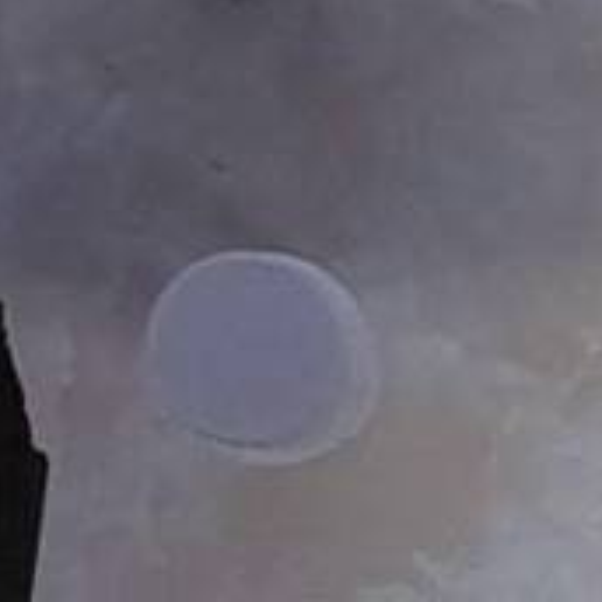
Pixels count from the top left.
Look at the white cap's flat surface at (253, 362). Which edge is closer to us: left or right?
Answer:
right
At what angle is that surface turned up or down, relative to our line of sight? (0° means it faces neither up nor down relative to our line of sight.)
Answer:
down by 4°
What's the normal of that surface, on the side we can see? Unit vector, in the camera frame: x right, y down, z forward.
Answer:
[-0.11, 0.03, -0.99]
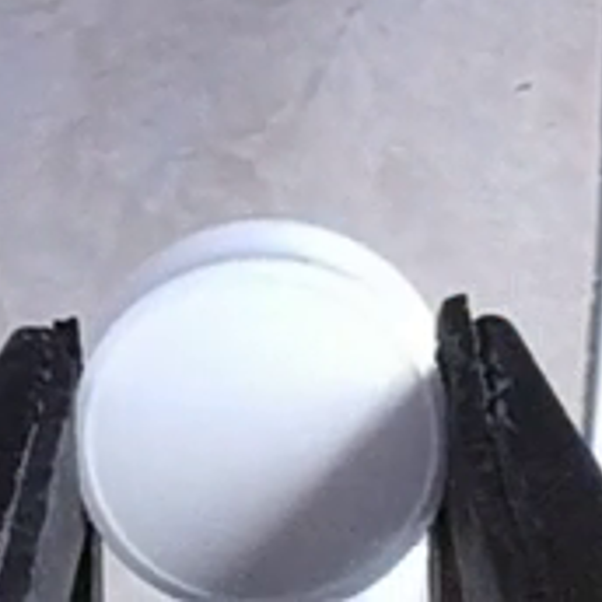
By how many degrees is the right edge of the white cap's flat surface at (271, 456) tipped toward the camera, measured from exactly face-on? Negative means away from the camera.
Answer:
0
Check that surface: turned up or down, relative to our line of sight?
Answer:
down
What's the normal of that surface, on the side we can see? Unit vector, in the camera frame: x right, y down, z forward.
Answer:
[0.03, 0.13, -0.99]
